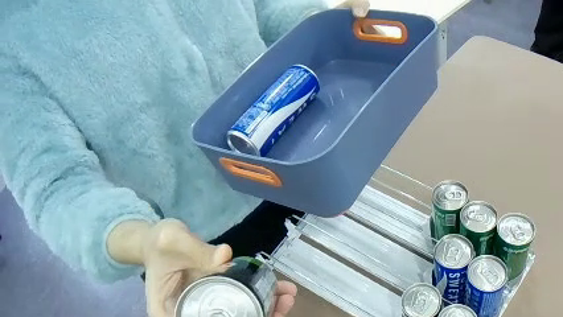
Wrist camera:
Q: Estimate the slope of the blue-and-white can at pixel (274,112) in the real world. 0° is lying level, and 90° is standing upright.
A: 2 degrees.
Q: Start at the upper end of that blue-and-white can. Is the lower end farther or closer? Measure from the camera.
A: Closer.
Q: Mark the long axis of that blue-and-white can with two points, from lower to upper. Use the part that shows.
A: (238,154) and (311,71)
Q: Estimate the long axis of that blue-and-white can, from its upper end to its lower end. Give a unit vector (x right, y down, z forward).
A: (-0.57, 0.72, -0.39)
